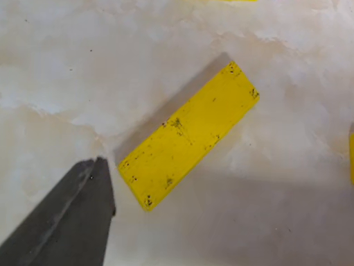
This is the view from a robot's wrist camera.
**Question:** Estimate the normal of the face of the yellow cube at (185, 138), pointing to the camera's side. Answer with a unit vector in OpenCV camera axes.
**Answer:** (0.16, -0.12, -0.98)

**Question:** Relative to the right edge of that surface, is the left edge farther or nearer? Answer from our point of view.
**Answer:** nearer

